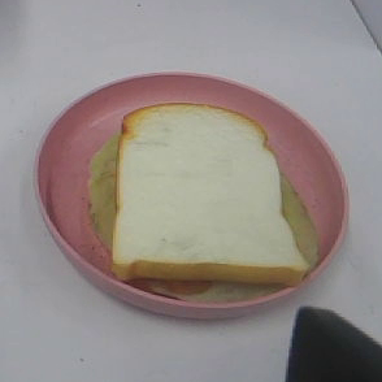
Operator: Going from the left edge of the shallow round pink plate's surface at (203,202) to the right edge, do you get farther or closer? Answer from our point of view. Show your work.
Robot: Normal (right, down, forward): [0.15, -0.64, -0.75]
Result: Farther
